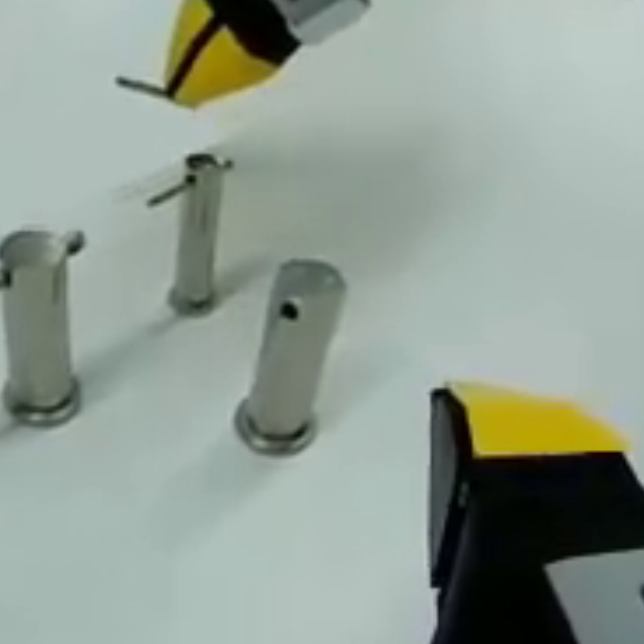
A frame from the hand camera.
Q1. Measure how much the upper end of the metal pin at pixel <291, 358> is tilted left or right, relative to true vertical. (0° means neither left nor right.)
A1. 0°

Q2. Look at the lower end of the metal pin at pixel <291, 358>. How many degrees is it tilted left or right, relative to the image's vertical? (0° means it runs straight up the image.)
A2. left by 14°

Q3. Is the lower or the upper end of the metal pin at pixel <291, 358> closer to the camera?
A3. upper

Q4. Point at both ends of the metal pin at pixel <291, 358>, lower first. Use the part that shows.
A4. <266, 454> and <314, 261>

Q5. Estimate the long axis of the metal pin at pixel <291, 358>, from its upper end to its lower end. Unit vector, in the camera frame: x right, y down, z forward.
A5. [-0.18, 0.74, 0.64]

